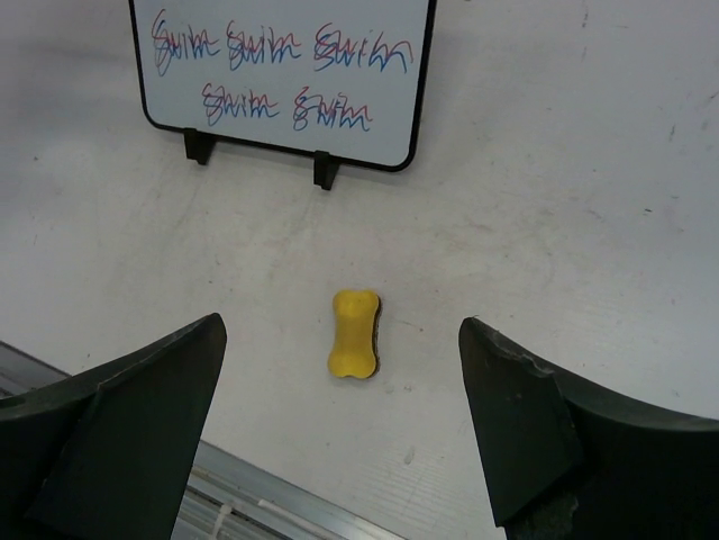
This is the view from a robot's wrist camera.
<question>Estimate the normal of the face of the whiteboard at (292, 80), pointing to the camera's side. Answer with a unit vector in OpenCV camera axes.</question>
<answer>x=-0.39, y=0.39, z=-0.84</answer>
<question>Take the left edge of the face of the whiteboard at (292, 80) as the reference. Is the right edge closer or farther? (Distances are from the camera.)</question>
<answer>closer</answer>
